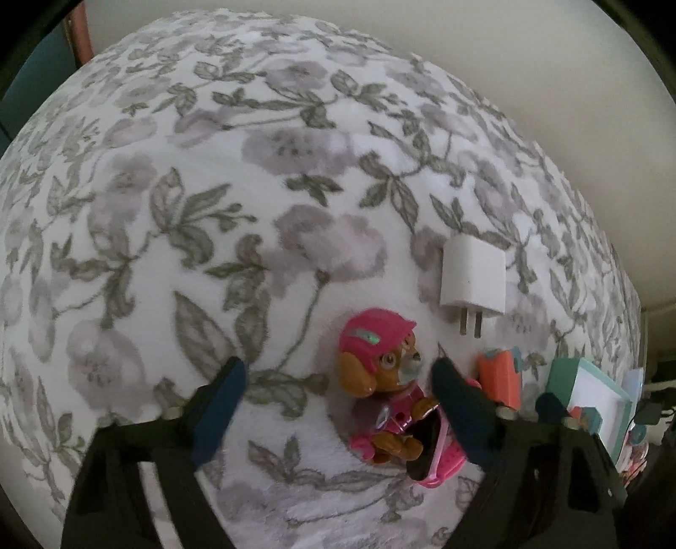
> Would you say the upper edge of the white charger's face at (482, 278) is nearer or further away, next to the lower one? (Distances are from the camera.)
Further away
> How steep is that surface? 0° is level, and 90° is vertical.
2 degrees
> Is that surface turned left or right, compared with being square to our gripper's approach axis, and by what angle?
Right by 11 degrees
